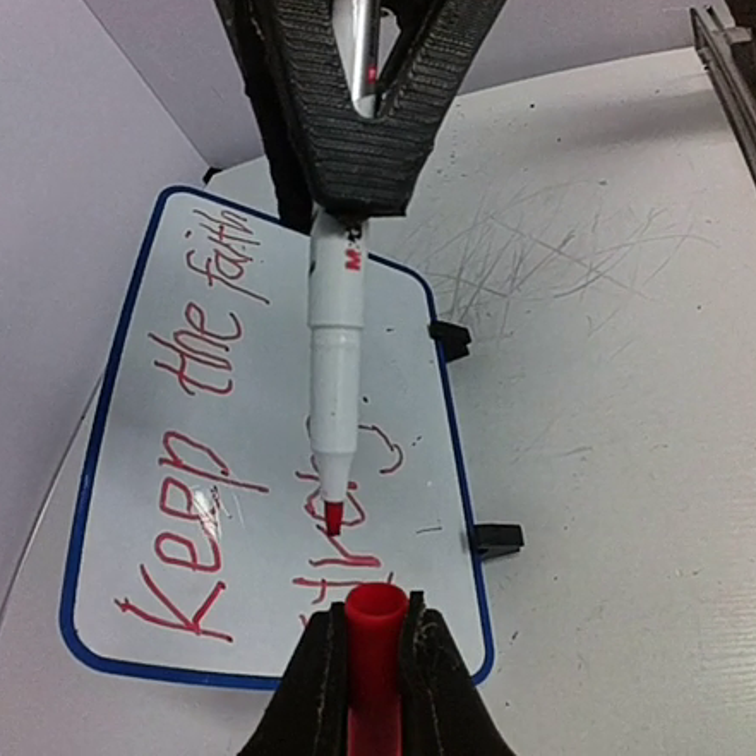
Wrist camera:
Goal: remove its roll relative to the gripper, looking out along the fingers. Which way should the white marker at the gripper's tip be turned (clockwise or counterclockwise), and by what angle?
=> Turn it 2 degrees counterclockwise.
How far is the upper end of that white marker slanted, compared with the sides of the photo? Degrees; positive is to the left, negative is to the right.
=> -1
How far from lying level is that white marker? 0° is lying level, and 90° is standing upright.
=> 37 degrees.
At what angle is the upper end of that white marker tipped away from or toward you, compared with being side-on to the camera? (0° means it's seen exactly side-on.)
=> 6 degrees toward me.
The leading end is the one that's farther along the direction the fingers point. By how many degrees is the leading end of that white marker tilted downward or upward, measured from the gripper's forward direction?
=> 66 degrees upward.
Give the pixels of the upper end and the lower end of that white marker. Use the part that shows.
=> (341, 210) and (334, 535)
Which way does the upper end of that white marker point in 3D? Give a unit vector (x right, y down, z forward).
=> [0.03, -0.99, -0.11]
